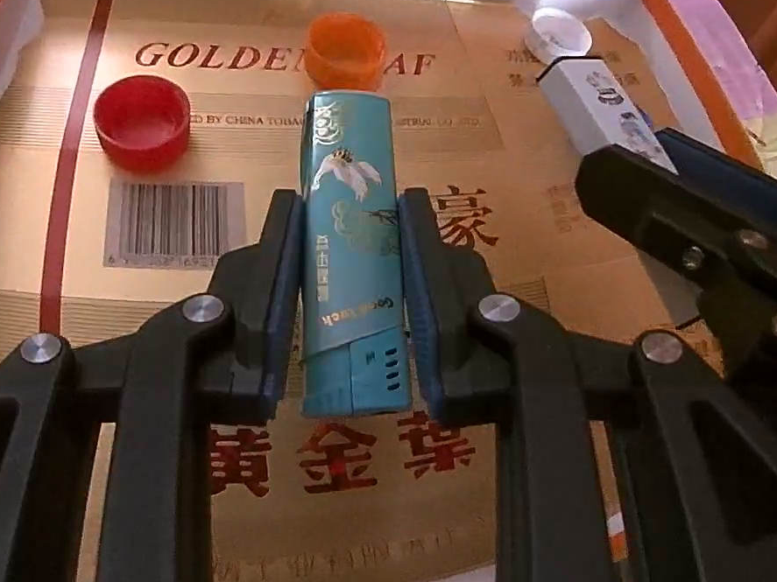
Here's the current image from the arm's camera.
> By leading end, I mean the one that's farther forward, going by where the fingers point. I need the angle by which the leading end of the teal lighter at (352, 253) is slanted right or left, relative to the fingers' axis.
3 degrees left.
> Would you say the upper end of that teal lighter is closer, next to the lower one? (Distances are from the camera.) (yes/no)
No.
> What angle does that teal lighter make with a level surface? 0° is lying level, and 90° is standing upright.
4 degrees.
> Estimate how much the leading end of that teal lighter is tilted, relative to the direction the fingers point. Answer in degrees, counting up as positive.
37
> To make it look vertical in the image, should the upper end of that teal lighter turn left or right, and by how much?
Turn it 2 degrees right.
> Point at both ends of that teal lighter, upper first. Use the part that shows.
(345, 90) and (359, 415)
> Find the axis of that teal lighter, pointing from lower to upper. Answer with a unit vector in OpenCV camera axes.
x=-0.07, y=-0.97, z=0.24
